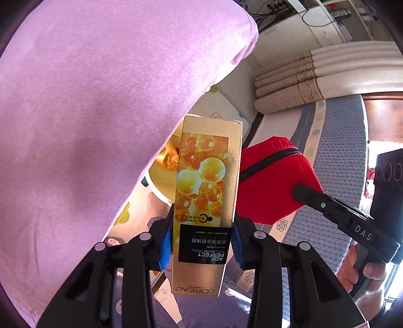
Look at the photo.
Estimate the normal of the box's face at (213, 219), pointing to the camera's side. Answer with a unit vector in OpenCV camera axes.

[0.01, -0.13, -0.99]

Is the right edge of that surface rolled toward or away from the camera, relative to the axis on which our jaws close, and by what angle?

0°

